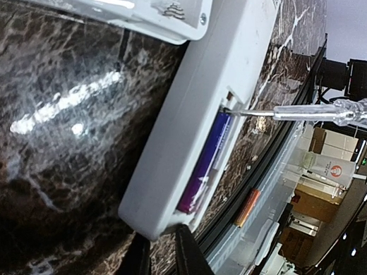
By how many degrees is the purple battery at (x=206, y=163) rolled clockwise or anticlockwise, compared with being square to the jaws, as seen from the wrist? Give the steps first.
Ends: upper (x=225, y=112); lower (x=185, y=212)
Axis, lower to upper (right, down, forward): x=0.37, y=-0.93, z=0.01
Fingers: x=-0.09, y=-0.52, z=0.85
Result: Clockwise by 26 degrees.
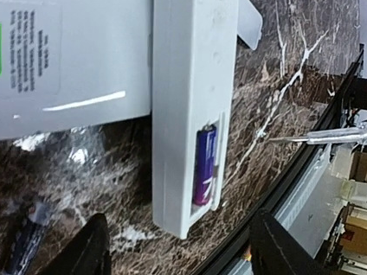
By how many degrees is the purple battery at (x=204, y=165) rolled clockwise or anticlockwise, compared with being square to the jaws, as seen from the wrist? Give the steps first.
Ends: upper (x=208, y=123); lower (x=200, y=207)
Axis, lower to upper (right, down, forward): x=0.05, y=-0.88, z=-0.47
Fingers: x=-0.02, y=-0.60, z=0.80
Result: Clockwise by 3 degrees.
